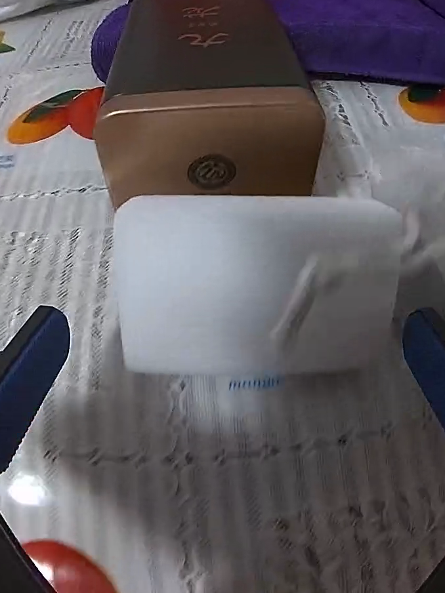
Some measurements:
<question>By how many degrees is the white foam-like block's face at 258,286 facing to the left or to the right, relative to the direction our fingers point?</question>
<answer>2 deg right.</answer>
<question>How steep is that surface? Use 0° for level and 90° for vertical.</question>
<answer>58 deg.</answer>
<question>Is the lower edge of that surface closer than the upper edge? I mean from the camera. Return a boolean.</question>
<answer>False</answer>
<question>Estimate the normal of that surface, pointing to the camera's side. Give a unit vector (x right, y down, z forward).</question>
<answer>x=0.02, y=0.49, z=-0.87</answer>
